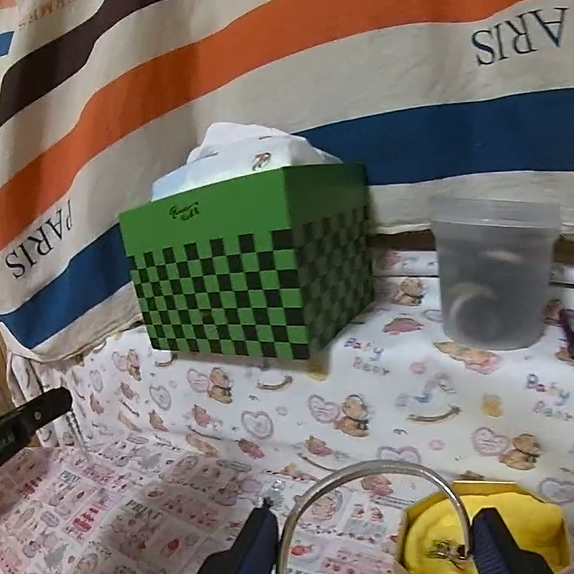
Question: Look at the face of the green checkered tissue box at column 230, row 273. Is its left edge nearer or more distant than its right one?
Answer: More distant.

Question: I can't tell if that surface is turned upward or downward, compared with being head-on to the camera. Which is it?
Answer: Down.

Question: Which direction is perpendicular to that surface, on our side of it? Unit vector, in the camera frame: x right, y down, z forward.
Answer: (-0.51, 0.31, -0.80)

